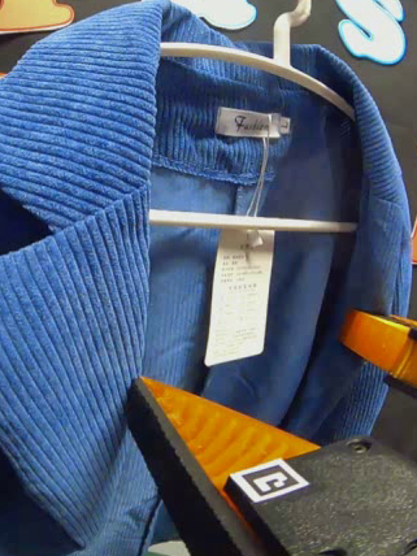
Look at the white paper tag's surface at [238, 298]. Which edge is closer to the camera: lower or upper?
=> Upper.
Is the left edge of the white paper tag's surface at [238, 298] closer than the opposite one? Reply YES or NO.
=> YES
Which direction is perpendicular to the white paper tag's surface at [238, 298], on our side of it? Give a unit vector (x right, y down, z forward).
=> [0.63, 0.20, -0.75]
